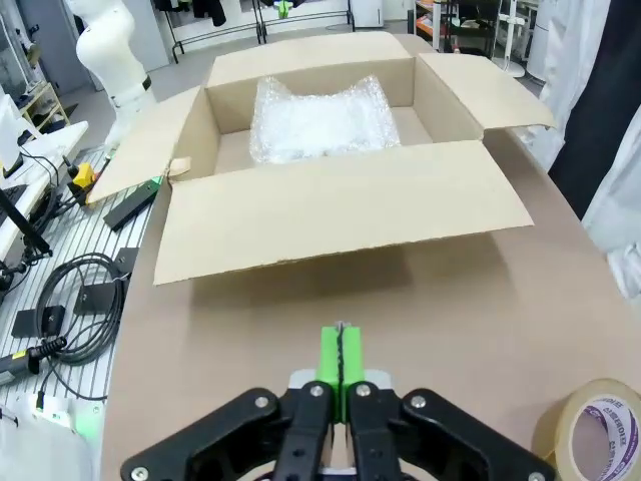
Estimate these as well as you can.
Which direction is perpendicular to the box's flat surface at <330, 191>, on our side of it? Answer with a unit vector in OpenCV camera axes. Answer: [-0.12, -0.63, -0.77]
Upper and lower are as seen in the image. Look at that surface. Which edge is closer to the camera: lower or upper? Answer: Lower.
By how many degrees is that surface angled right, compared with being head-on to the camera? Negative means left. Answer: -8
